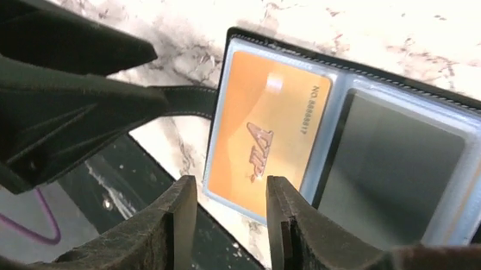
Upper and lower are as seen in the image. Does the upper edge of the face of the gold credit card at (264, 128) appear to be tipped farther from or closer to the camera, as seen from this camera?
closer to the camera

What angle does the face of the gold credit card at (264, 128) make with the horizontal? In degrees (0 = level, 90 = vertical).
10 degrees

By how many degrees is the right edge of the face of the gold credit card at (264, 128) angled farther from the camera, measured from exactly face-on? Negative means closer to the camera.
-27

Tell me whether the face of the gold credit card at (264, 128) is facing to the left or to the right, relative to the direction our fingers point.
to the left

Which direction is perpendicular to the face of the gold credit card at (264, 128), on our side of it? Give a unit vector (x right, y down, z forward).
x=-0.50, y=0.23, z=-0.83

